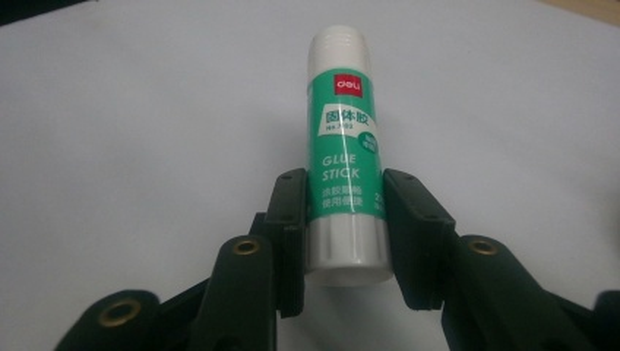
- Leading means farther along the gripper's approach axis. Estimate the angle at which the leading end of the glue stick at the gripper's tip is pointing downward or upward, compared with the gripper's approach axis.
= 45° up
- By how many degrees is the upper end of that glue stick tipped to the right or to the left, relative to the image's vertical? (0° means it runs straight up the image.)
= 3° left
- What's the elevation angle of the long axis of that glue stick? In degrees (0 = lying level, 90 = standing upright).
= 9°
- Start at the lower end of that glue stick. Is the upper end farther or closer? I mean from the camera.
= farther
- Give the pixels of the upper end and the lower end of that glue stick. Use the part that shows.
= <336, 26> and <348, 285>
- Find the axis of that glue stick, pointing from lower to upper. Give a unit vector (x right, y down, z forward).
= (0.01, -0.89, 0.46)
